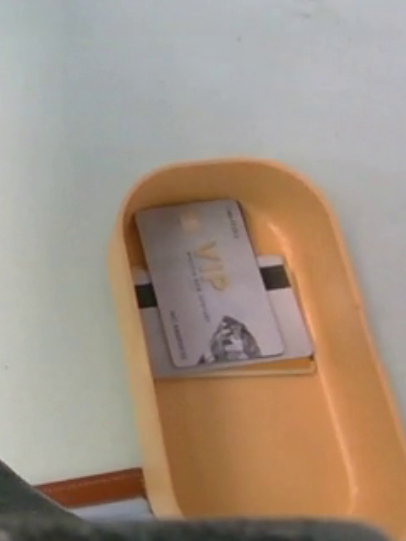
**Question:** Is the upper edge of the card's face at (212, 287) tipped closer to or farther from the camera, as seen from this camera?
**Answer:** farther

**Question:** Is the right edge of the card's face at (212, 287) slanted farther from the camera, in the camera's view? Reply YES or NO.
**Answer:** YES

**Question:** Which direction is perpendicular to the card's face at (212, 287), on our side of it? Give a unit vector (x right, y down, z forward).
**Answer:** [0.29, -0.37, -0.88]

